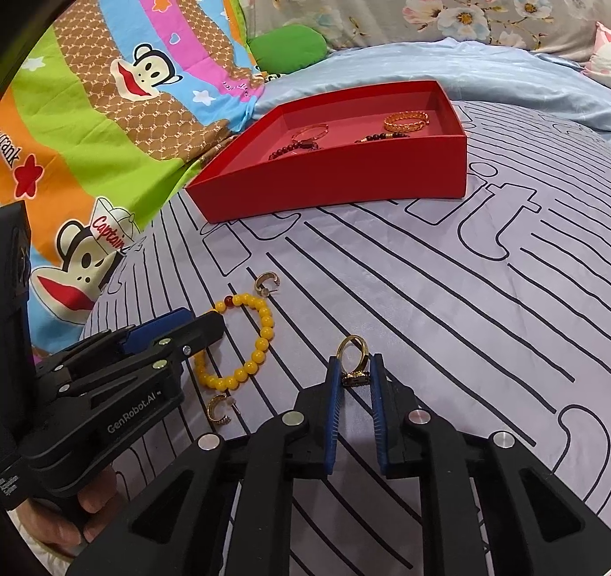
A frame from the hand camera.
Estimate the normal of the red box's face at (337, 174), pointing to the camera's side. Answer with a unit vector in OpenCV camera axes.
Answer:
(-0.24, 0.82, -0.51)
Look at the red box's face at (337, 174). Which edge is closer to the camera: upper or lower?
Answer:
the upper edge
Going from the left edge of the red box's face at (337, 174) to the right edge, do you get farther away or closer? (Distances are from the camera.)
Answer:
closer
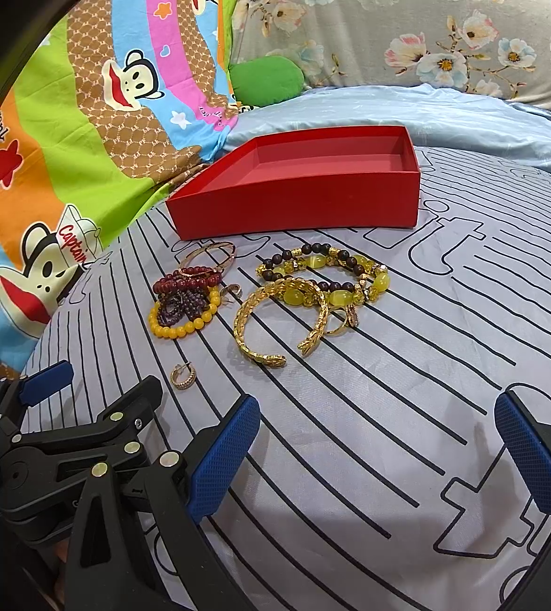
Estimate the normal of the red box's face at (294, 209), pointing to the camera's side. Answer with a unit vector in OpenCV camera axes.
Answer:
(-0.25, 0.74, -0.63)
